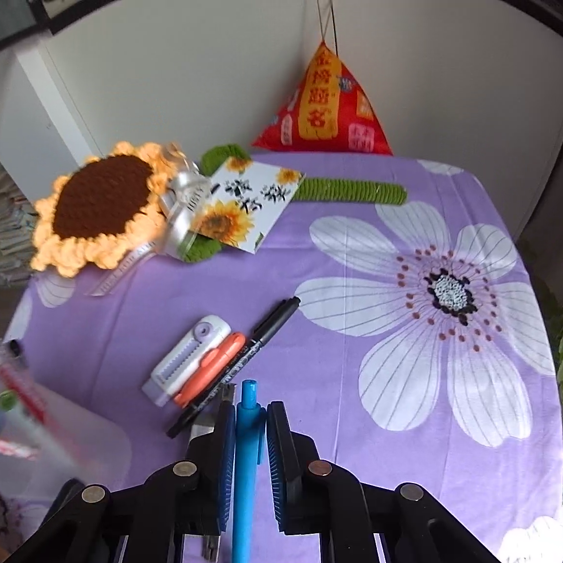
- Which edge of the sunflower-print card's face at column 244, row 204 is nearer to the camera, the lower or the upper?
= Lower.
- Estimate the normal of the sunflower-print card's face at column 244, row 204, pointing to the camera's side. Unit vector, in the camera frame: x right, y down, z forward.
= (-0.04, -0.50, -0.87)
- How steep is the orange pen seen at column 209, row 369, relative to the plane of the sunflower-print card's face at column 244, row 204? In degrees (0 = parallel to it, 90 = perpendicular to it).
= 0 degrees.
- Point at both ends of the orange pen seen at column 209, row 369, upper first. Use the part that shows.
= column 241, row 333 and column 177, row 404
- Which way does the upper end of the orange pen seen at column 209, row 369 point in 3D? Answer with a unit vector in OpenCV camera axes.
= (0.63, -0.68, 0.37)
